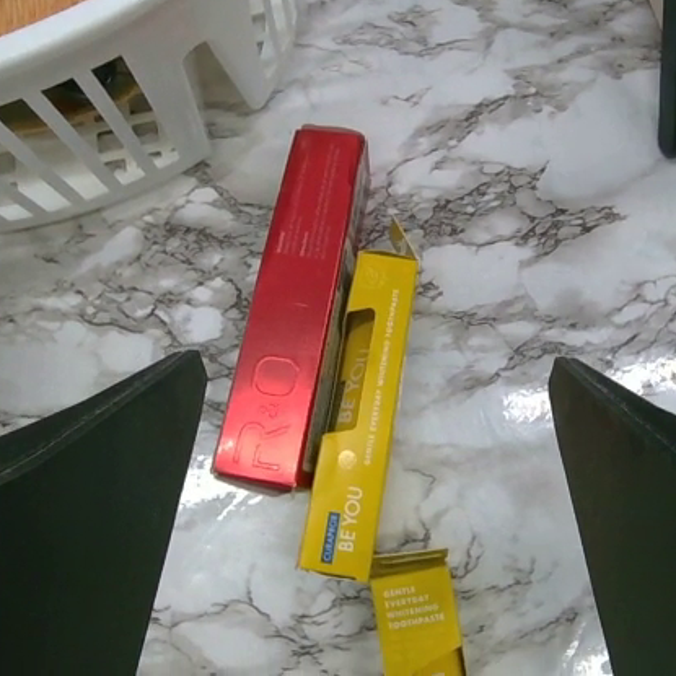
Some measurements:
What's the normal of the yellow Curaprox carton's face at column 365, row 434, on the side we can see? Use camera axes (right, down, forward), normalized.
(-0.08, -0.22, -0.97)
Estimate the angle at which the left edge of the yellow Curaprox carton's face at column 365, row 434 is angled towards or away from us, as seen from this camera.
away from us by 2°
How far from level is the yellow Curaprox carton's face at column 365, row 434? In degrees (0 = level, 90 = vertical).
1°
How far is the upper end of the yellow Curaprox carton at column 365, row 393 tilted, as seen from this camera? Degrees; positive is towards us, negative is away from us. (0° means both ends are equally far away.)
-8
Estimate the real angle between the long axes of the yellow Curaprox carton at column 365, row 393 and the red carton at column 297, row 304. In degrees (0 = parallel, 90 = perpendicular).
0°
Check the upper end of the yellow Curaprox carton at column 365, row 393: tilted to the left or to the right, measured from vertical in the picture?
to the right
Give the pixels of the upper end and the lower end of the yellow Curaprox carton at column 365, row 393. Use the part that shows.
column 393, row 223 and column 334, row 577
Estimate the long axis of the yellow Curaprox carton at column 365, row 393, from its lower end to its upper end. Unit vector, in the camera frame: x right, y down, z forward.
(0.17, -0.96, 0.21)
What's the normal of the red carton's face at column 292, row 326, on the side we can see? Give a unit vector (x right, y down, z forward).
(-0.08, -0.22, -0.97)
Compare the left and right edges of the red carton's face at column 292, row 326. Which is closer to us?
the right edge
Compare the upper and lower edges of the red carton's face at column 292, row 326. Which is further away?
the upper edge
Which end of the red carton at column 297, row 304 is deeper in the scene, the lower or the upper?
the upper end
